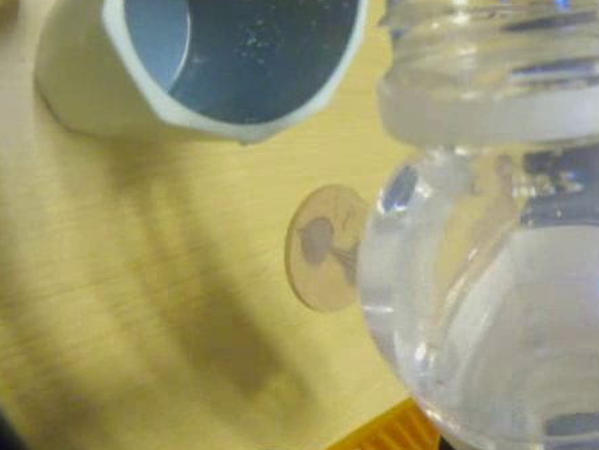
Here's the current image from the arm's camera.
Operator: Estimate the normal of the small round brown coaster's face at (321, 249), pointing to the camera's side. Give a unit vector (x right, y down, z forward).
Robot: x=0.71, y=0.10, z=-0.70
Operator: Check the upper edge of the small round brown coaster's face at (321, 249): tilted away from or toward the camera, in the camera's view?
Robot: Toward the camera
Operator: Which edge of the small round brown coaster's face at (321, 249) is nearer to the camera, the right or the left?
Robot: The left edge
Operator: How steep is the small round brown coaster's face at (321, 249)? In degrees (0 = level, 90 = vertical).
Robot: 1°
